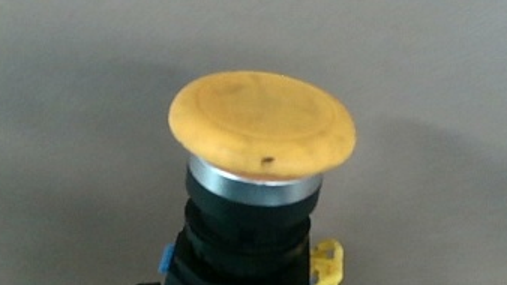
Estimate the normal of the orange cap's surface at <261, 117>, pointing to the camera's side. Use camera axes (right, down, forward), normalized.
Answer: x=0.08, y=-0.83, z=-0.55
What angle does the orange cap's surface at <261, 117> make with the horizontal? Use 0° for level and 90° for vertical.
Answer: 67°
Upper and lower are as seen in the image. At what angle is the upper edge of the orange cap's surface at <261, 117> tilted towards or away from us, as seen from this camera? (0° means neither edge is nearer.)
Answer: away from us by 59°
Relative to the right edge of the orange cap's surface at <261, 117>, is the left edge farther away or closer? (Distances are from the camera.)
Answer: closer
